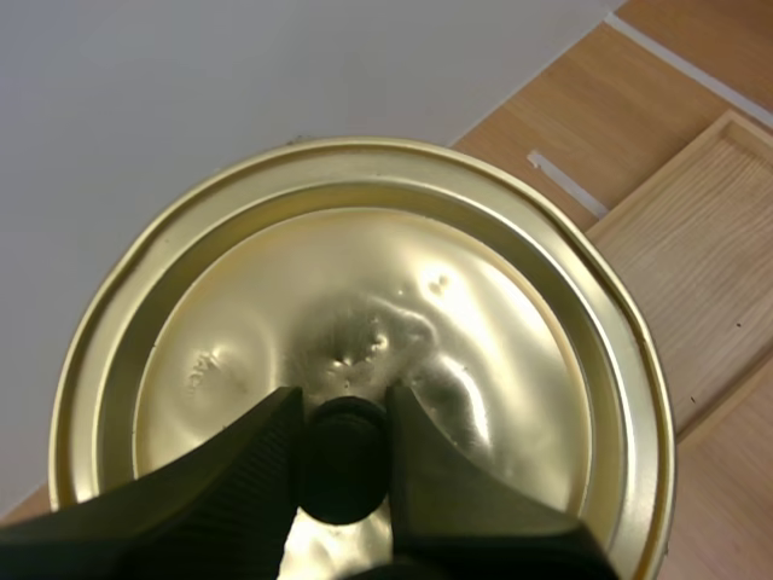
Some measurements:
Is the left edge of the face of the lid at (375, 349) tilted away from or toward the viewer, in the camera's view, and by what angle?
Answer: 5 deg away
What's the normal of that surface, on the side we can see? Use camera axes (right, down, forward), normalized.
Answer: (-0.07, -0.11, -0.99)
